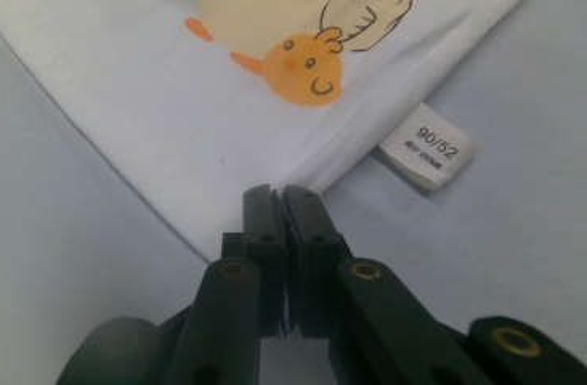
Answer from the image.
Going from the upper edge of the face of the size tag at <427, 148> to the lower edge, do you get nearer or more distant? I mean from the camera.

Nearer.

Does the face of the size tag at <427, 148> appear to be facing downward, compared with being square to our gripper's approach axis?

No.

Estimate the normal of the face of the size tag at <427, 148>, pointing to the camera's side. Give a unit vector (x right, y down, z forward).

x=-0.03, y=-0.31, z=-0.95

